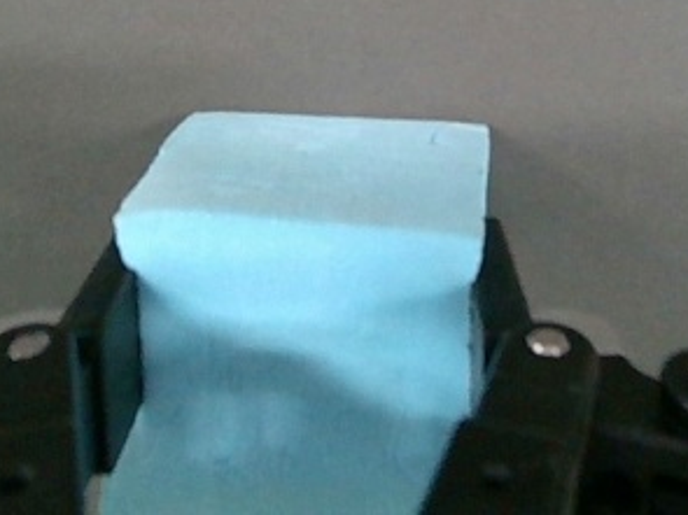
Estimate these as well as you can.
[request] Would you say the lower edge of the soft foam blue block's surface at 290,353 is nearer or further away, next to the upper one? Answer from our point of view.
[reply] Further away.
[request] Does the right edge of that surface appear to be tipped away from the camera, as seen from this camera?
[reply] No.
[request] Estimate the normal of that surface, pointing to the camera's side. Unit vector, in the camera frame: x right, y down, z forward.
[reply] [-0.08, 0.44, -0.89]
